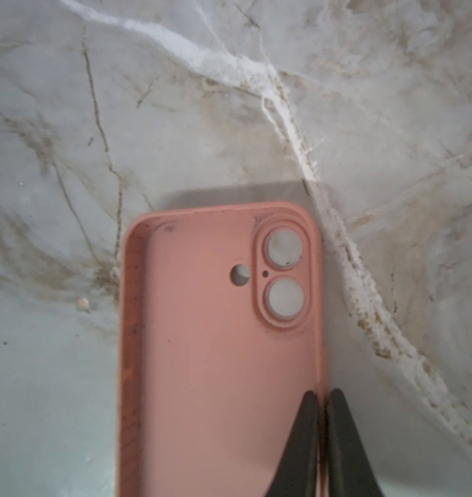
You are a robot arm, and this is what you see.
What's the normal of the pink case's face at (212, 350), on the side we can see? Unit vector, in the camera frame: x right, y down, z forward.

(-0.44, -0.08, -0.89)

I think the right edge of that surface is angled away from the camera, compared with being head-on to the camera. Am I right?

No.

